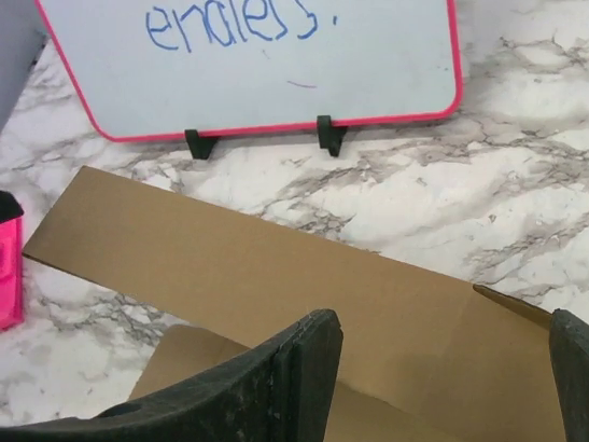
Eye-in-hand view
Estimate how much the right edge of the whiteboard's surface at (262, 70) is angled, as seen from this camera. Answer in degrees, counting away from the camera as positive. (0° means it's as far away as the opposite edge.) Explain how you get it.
Normal (right, down, forward): x=-0.48, y=0.41, z=-0.77
Result: -33

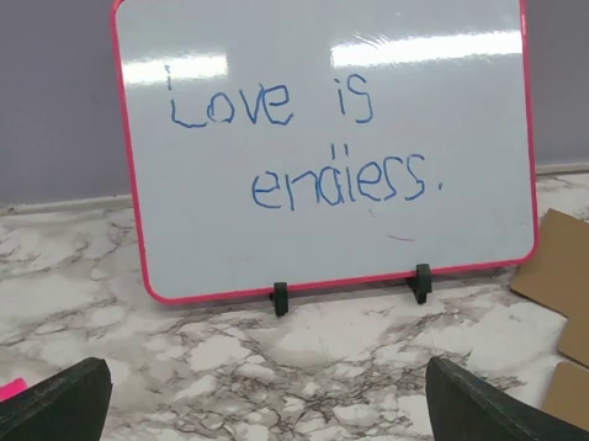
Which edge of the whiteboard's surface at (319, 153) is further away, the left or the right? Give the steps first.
Normal (right, down, forward): x=0.13, y=-0.05, z=-0.99
Result: Right.

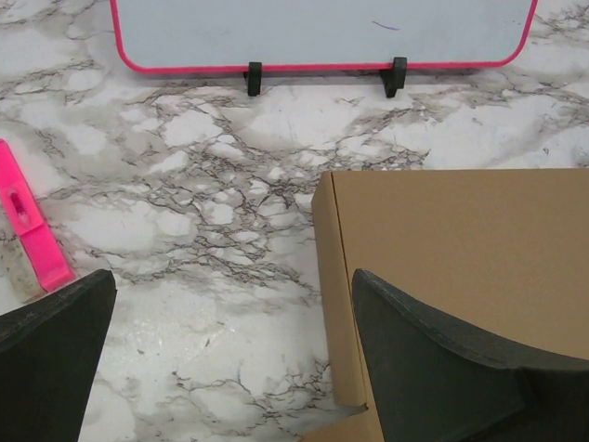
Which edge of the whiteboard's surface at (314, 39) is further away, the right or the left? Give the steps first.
Normal (right, down, forward): x=0.18, y=0.47, z=-0.87
Result: Right.

